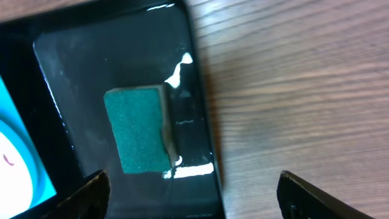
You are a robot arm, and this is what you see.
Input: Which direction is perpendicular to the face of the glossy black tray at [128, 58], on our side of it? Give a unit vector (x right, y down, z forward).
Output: [-0.09, 0.33, -0.94]
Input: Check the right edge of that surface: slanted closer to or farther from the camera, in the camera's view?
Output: Closer.
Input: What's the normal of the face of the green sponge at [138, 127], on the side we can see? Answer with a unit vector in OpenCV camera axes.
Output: [-0.09, 0.31, -0.95]
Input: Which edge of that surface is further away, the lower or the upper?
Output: Lower.
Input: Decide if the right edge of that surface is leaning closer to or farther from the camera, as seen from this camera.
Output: Closer.
